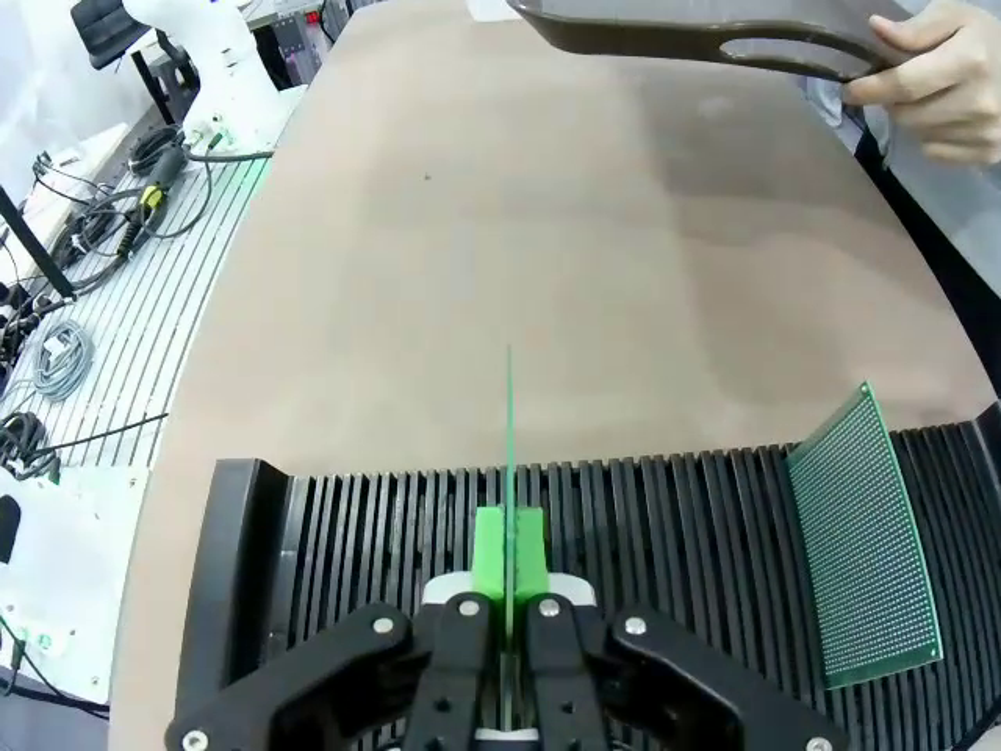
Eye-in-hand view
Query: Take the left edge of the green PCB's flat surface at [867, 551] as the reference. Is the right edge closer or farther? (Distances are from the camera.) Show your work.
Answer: Normal (right, down, forward): (-1.00, -0.06, -0.08)
Result: Closer
